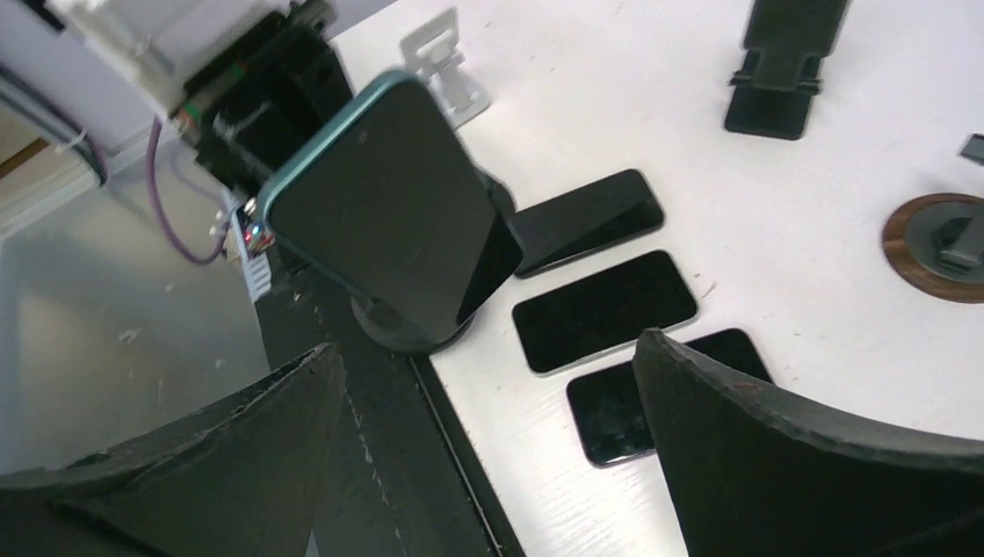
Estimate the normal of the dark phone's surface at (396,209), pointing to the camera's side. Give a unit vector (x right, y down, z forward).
(0.63, 0.53, -0.57)
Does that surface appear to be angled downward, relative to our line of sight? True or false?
true
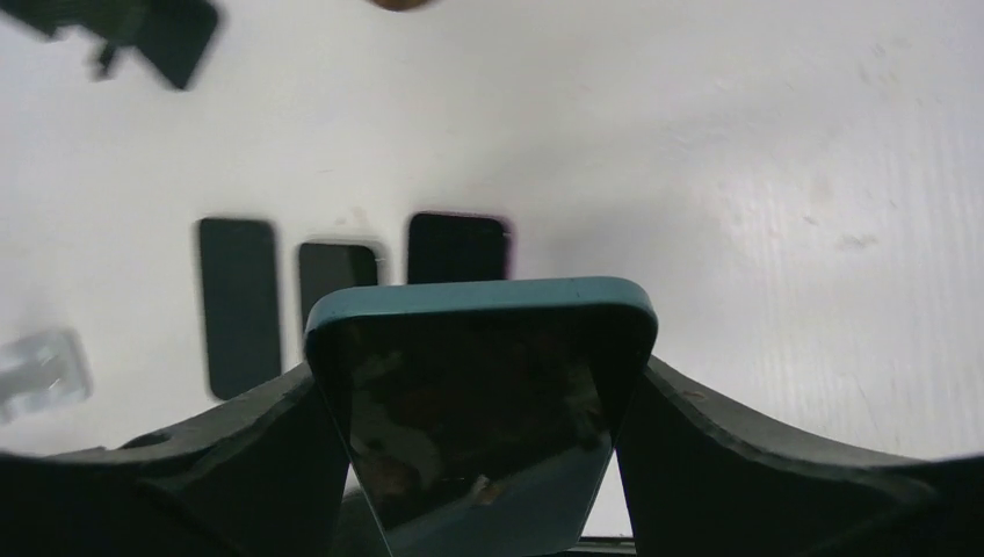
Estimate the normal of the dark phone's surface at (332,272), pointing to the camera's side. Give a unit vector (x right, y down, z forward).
(-0.34, 0.13, -0.93)
